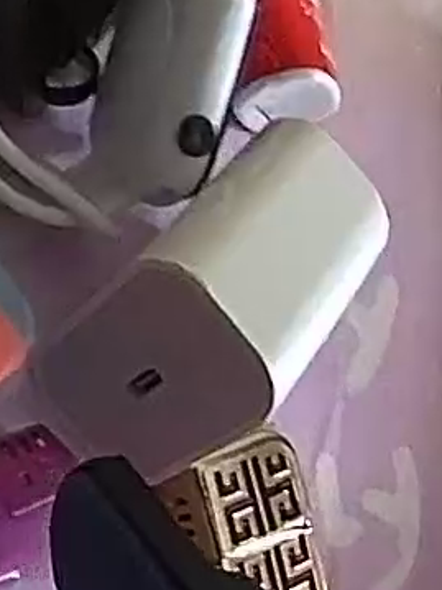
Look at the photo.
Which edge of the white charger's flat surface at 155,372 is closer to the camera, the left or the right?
The right edge
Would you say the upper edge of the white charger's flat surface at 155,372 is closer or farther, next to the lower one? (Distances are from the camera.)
Closer
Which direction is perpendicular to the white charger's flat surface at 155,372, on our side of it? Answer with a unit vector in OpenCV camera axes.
[-0.44, 0.54, -0.72]
